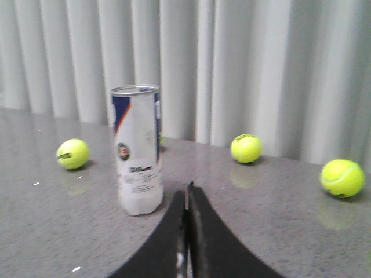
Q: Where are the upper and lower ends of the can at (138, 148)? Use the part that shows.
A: (138, 84) and (138, 214)
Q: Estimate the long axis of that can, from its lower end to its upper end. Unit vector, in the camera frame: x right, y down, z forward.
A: [0.05, -0.94, -0.34]
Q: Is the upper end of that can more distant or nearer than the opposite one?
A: Nearer
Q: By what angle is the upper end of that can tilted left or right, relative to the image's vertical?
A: 0 deg
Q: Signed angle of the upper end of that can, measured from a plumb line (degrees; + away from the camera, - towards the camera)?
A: -1
